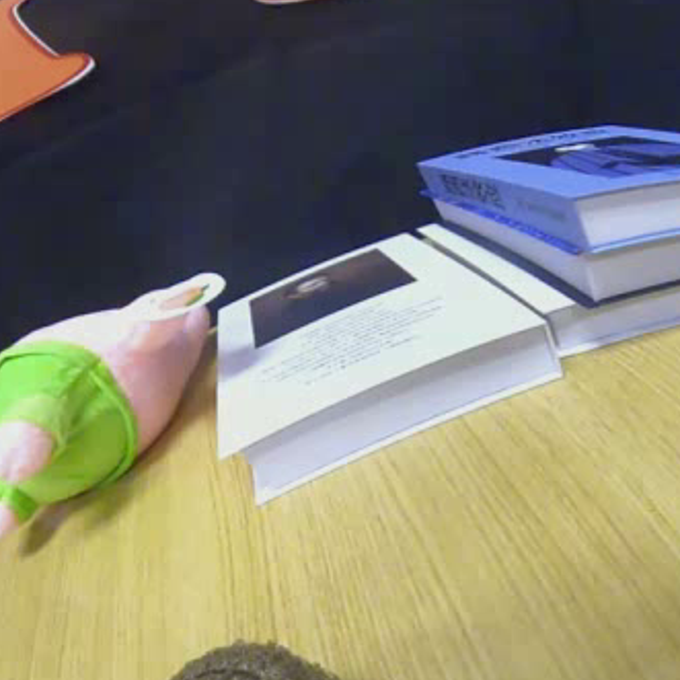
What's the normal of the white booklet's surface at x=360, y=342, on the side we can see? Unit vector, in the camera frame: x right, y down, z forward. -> x=-0.42, y=-0.82, z=-0.38
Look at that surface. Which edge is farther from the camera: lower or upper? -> The upper edge
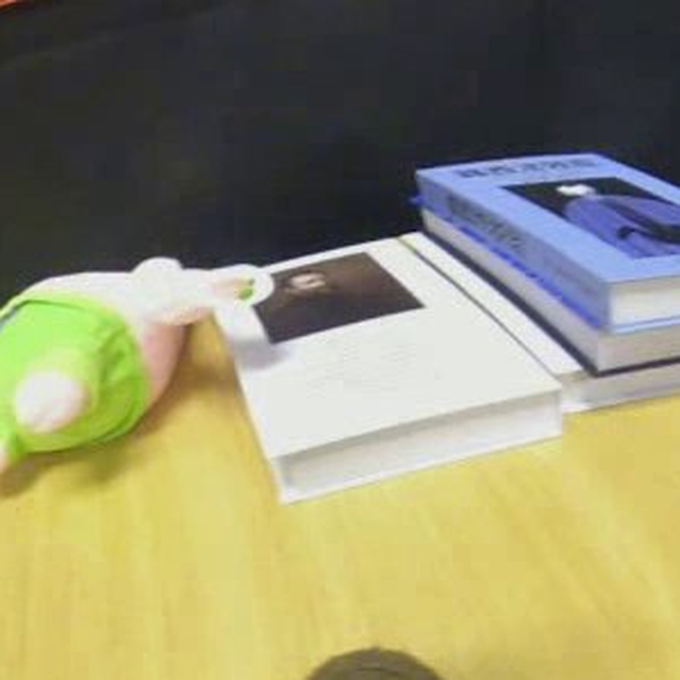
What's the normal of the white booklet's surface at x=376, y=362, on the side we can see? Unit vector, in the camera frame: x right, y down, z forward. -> x=-0.21, y=-0.85, z=-0.48
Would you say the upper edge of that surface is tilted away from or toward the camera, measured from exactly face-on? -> Away from the camera
